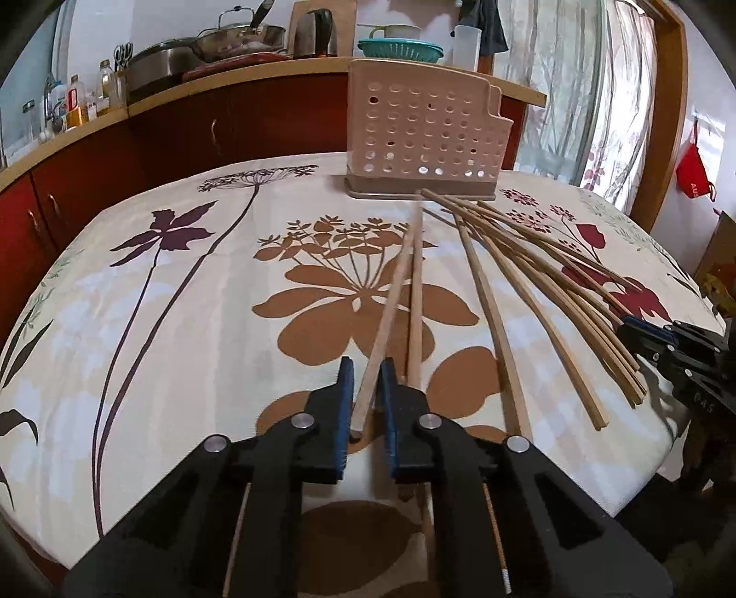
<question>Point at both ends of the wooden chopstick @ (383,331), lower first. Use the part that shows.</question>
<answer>(352,438) and (413,223)</answer>
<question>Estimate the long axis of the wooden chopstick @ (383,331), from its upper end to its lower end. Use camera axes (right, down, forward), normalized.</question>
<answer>(-0.24, 0.63, -0.74)</answer>
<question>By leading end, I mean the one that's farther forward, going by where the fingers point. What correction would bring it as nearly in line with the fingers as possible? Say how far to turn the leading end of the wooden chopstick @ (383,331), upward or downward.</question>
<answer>Turn it 25 degrees down.</answer>
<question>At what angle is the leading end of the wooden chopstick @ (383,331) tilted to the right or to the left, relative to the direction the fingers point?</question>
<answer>16 degrees right.</answer>
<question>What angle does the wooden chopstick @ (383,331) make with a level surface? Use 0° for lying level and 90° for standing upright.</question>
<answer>2 degrees.</answer>
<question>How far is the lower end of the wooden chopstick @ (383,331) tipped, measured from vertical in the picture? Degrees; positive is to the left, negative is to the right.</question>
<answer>16</answer>
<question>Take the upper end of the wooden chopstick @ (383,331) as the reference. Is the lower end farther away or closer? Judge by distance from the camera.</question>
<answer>Closer.</answer>
